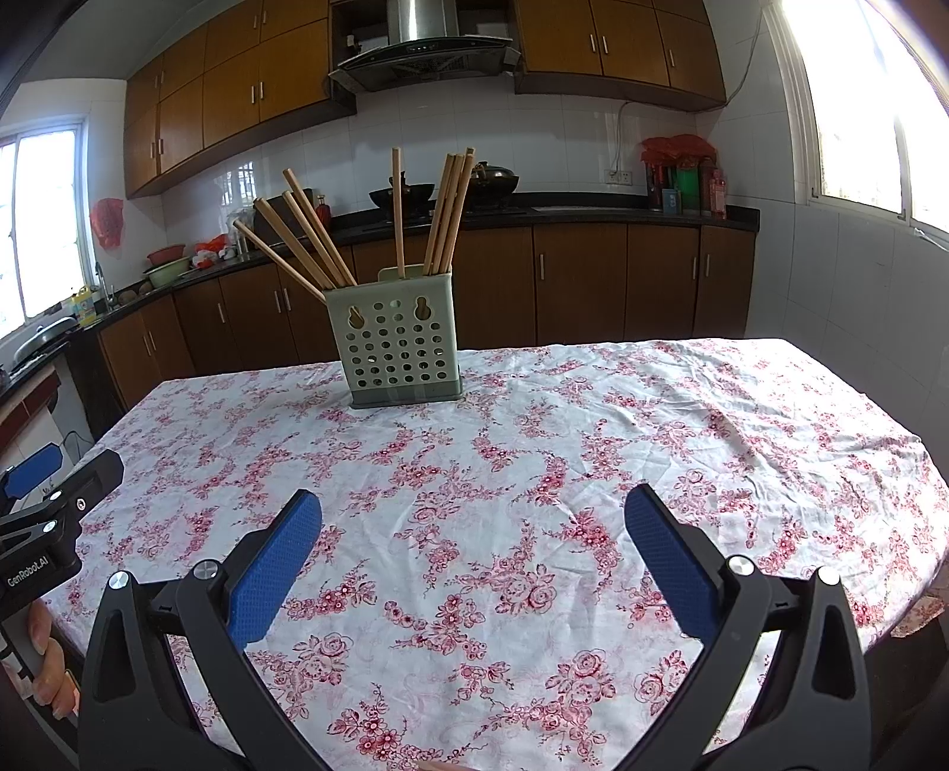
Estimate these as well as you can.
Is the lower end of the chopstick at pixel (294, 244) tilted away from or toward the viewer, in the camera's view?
Away

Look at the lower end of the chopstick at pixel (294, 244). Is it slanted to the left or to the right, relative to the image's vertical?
Right

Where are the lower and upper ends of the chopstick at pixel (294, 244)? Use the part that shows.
(331, 290) and (257, 198)

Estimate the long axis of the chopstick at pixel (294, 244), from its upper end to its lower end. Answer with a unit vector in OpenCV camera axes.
x=0.37, y=0.55, z=0.75

